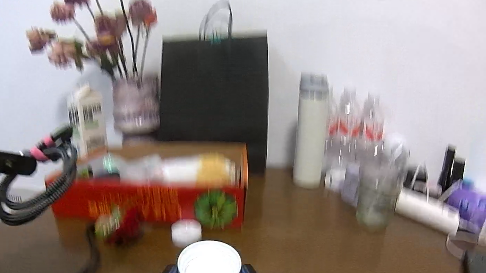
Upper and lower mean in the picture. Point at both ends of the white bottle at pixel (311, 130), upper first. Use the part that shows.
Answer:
(314, 74) and (304, 187)
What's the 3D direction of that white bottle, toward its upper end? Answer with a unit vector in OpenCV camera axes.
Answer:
[0.04, -0.99, -0.14]
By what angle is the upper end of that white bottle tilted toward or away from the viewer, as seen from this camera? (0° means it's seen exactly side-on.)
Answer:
6 degrees toward the viewer
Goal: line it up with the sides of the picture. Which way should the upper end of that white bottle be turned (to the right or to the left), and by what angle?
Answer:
turn it 5 degrees to the left
